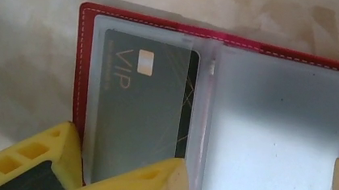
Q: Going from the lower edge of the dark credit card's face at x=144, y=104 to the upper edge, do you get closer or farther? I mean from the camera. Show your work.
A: Normal (right, down, forward): (-0.58, 0.21, -0.79)
Result: Closer.
